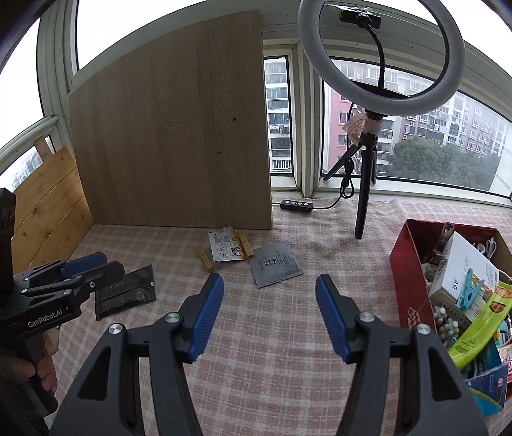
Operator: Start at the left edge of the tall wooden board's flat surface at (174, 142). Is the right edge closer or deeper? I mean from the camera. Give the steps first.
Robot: Normal (right, down, forward): (-0.19, 0.47, -0.86)
Result: Closer.
